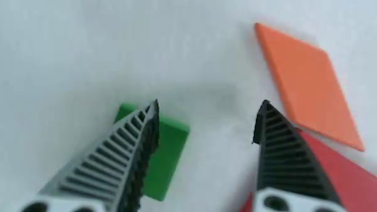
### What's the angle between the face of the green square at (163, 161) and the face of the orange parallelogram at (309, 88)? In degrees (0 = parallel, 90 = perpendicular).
2°

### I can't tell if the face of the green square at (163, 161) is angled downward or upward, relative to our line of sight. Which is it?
downward

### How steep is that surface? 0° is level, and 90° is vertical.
2°

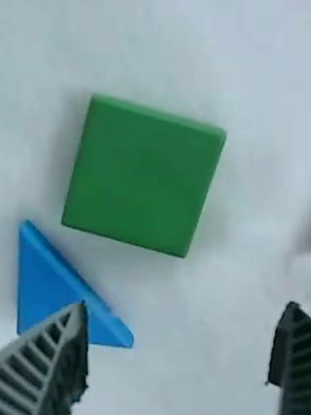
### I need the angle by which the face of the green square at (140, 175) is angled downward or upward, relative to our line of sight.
downward by 15°

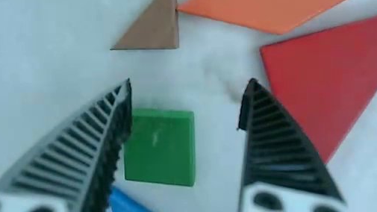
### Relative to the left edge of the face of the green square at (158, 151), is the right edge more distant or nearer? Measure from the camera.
nearer

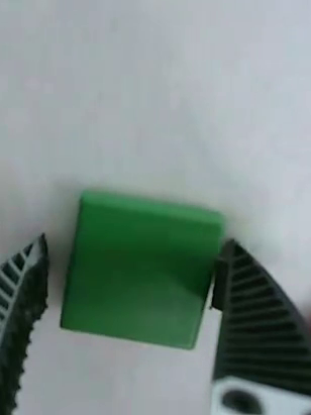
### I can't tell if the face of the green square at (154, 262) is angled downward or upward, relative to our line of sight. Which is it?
downward

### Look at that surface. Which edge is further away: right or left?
the right edge

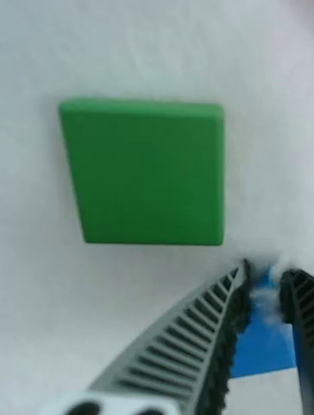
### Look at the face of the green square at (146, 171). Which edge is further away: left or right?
the left edge

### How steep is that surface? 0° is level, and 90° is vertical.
1°

